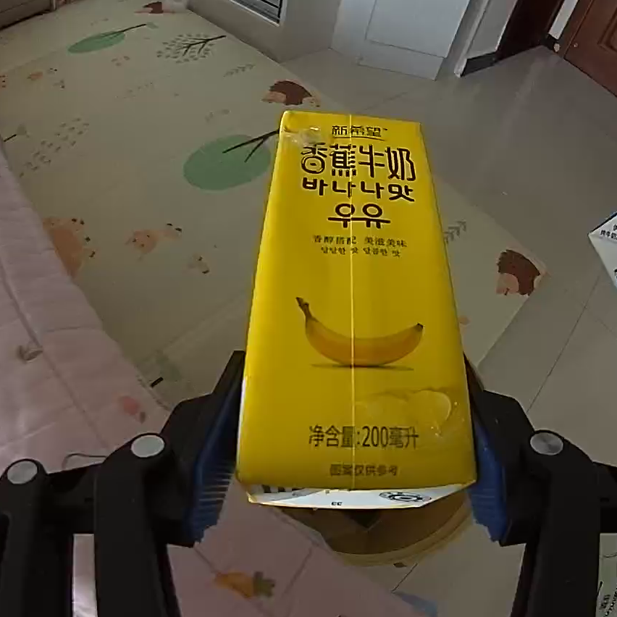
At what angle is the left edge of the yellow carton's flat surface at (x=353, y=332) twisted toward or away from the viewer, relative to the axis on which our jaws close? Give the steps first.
Normal (right, down, forward): x=-0.01, y=-0.53, z=-0.85
Line between the fingertips: x=1.00, y=0.01, z=-0.07
Result: Toward by 3 degrees.
